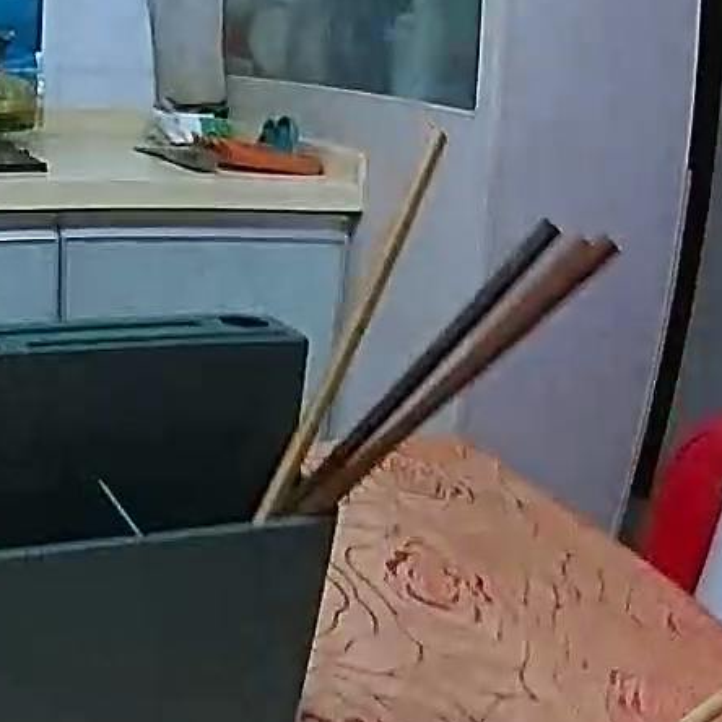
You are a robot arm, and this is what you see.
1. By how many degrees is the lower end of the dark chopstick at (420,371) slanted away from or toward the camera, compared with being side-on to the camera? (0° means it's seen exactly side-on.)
0 degrees
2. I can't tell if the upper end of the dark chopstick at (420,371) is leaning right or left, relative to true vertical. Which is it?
right
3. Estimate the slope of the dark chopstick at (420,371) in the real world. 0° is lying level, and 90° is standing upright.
53 degrees
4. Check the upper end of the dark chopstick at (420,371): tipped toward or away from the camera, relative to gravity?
away
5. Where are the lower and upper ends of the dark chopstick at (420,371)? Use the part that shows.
(282,515) and (553,225)
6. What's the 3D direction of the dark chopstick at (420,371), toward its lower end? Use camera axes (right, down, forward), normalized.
x=-0.69, y=0.73, z=0.04
